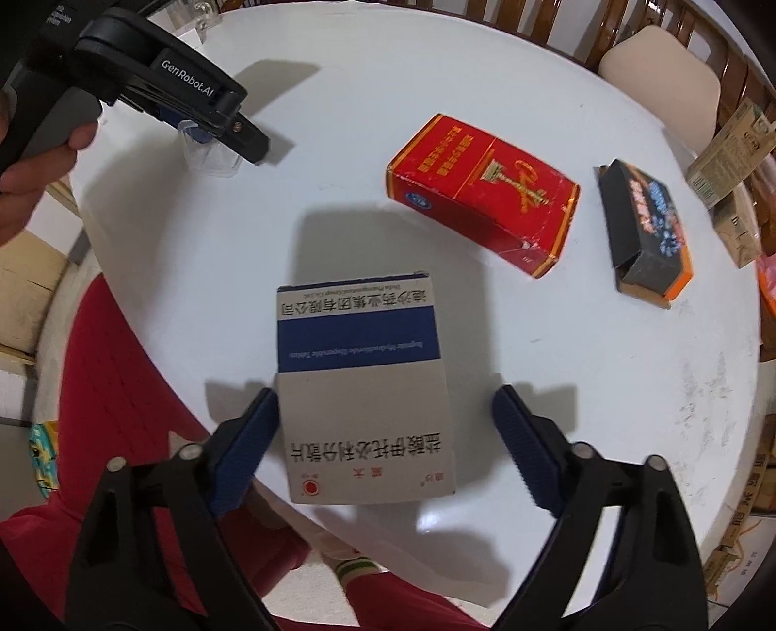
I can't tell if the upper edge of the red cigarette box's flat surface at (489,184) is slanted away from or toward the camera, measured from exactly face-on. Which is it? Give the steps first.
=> Normal (right, down, forward): x=-0.05, y=-0.24, z=-0.97
Result: Away from the camera
